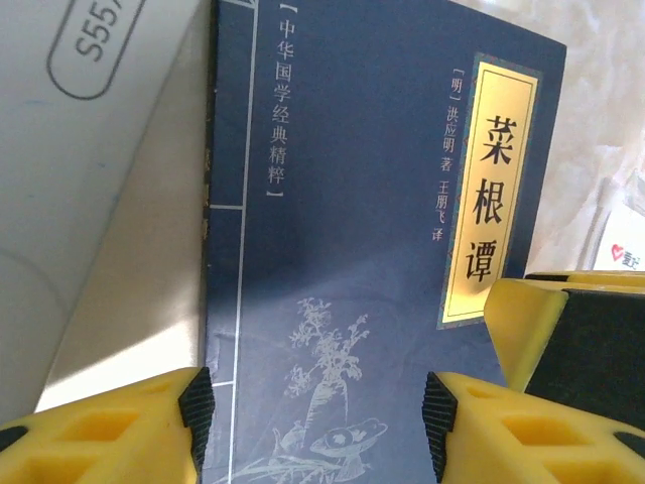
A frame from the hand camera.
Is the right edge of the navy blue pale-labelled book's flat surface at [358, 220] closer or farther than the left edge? farther
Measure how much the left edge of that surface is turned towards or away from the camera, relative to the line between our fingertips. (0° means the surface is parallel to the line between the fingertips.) 26° towards
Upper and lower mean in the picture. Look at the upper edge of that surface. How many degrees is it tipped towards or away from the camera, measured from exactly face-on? 9° towards
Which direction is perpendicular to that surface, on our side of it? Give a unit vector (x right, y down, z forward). (0.45, 0.18, -0.87)
